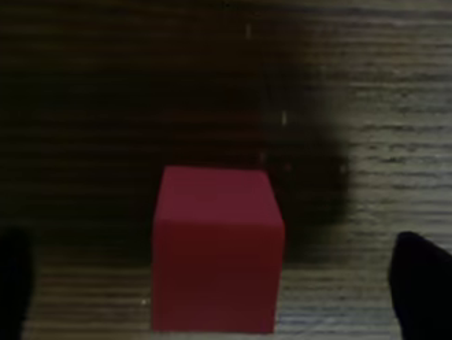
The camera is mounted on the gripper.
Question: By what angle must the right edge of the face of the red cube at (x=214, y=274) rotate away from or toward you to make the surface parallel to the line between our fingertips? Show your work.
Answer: Normal (right, down, forward): x=0.03, y=0.32, z=-0.95
Line between the fingertips: x=1.00, y=0.02, z=-0.02
Result: turn it toward me by 3 degrees

